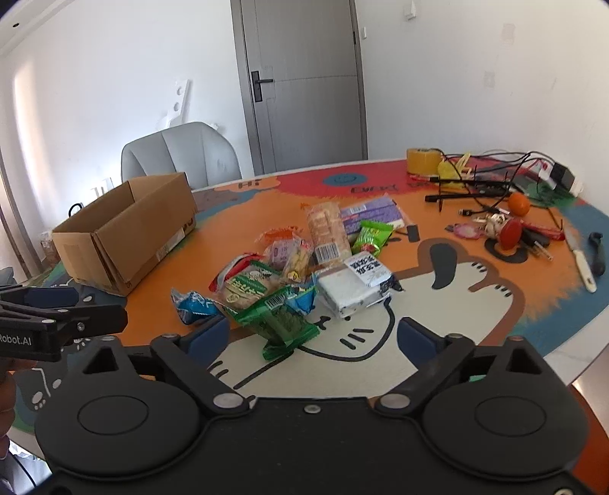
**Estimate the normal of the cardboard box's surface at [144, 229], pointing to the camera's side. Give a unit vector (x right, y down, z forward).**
(0.94, -0.05, -0.33)

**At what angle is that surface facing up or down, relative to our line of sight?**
up by 7 degrees

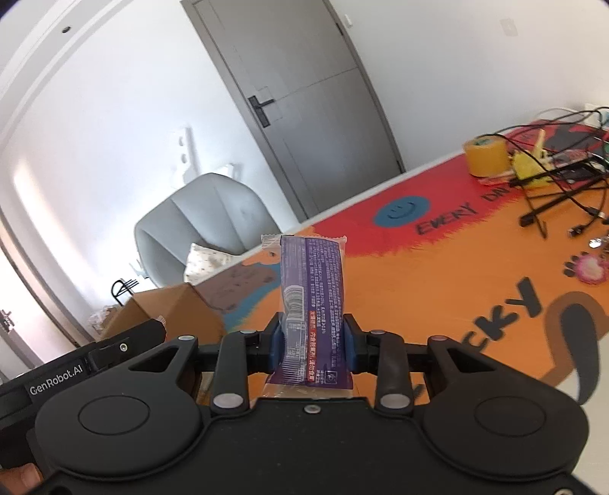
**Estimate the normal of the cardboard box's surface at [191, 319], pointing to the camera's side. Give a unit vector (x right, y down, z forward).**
(0.82, -0.32, -0.48)

